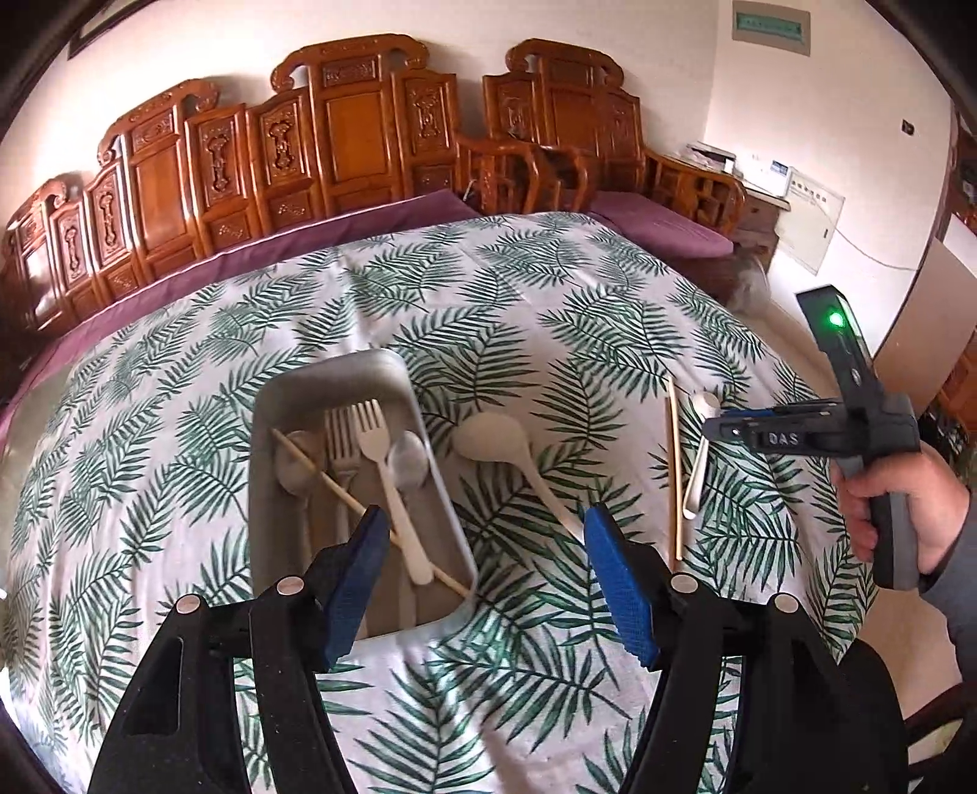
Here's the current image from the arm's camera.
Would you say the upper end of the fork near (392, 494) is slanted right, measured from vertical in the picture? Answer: no
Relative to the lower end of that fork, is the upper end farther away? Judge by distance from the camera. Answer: yes
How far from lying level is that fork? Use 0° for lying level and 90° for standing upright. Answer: 1°
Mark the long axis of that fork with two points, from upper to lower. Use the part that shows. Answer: (362, 402) and (426, 584)
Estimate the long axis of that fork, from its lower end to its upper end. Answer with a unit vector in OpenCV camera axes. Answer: [-0.43, -0.64, 0.64]
